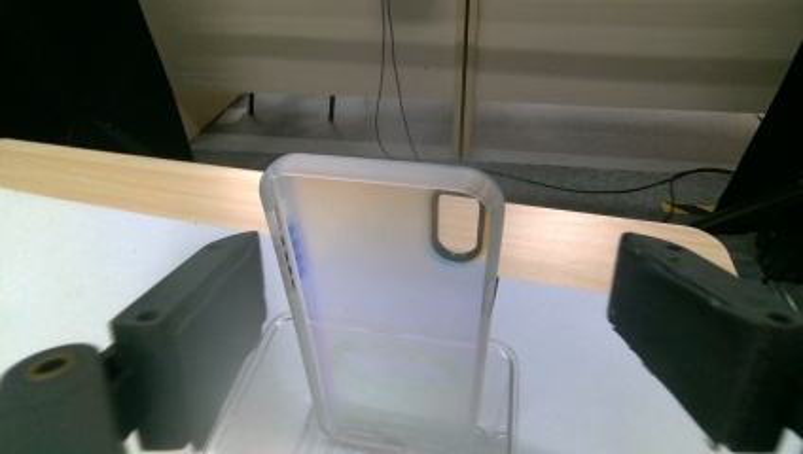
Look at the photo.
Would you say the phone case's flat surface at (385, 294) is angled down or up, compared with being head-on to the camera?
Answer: down
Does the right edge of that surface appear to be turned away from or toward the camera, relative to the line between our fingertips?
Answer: toward the camera
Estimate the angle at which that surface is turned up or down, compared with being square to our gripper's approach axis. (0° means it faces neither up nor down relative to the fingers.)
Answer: down by 22°
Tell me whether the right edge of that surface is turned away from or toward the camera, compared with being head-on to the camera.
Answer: toward the camera
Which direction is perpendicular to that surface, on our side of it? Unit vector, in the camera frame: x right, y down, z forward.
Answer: x=-0.18, y=0.63, z=-0.76
